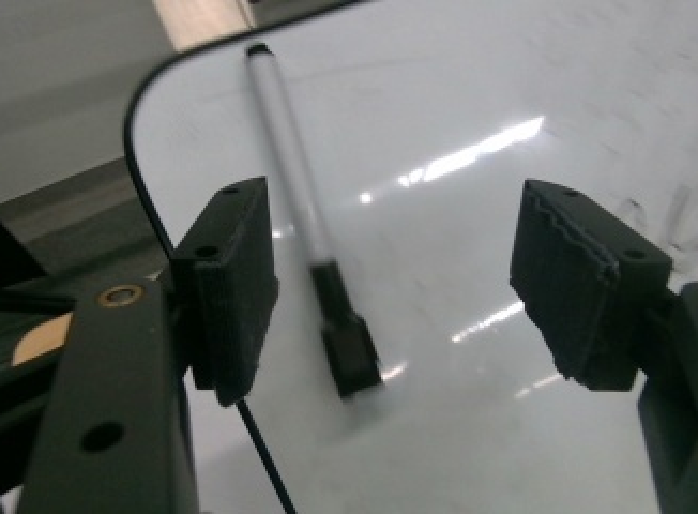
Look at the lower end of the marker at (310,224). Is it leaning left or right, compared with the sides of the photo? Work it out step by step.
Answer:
Ends: lower (362,391); upper (256,44)
Result: Right
